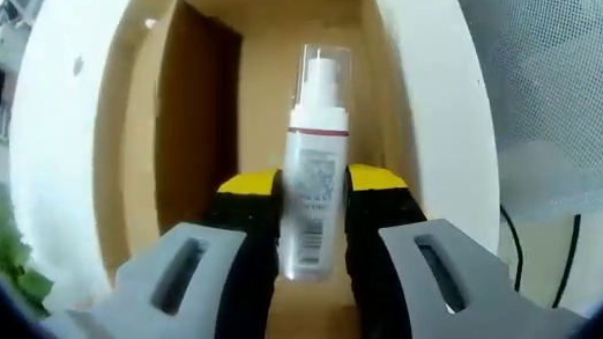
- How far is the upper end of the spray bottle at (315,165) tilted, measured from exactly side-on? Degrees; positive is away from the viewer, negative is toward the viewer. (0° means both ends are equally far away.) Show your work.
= Ends: upper (325,46); lower (303,281)
Axis, lower to upper (right, down, forward): x=0.10, y=-0.99, z=-0.03
Result: -1
